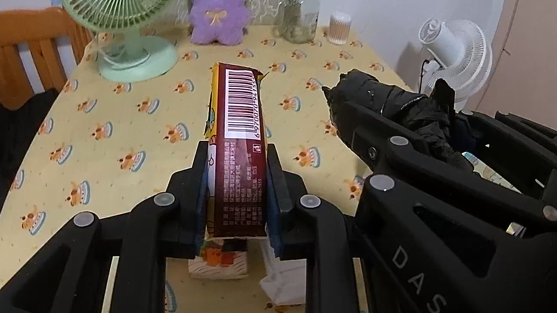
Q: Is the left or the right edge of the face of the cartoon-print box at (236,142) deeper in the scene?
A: right
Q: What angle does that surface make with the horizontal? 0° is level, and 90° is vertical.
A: 29 degrees
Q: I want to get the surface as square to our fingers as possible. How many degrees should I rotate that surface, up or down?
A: turn it down by 43 degrees
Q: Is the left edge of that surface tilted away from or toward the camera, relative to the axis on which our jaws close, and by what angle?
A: toward by 7 degrees
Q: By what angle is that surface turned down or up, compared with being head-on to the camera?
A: up by 14 degrees
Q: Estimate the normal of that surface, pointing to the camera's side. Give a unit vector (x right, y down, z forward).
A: [0.29, -0.19, -0.94]
